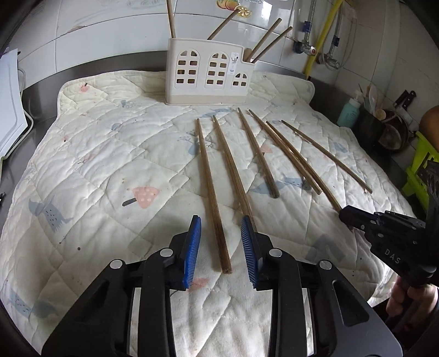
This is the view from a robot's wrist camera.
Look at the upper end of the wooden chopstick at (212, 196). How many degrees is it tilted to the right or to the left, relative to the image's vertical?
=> 11 degrees left.
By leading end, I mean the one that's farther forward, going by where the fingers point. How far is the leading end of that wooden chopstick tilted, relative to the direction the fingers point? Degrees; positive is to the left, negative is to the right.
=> 12
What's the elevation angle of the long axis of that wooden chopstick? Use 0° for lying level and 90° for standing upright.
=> 0 degrees.
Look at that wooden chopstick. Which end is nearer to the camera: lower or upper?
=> Lower.
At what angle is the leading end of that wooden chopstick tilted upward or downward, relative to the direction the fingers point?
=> 31 degrees up.
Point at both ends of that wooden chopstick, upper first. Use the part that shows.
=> (197, 118) and (228, 274)
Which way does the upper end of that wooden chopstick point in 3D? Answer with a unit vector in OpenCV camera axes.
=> (-0.18, -0.71, 0.68)
